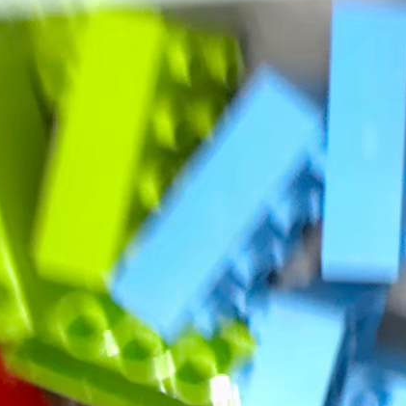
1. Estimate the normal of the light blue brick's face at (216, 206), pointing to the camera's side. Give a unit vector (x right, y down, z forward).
x=-0.51, y=0.12, z=-0.85
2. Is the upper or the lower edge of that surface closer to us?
upper
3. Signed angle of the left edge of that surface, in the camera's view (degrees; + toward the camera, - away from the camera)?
-30
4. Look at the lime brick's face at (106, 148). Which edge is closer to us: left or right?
right
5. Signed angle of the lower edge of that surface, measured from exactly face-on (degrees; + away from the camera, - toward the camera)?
3
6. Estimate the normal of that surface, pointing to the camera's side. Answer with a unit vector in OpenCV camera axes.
x=-0.50, y=0.12, z=-0.86
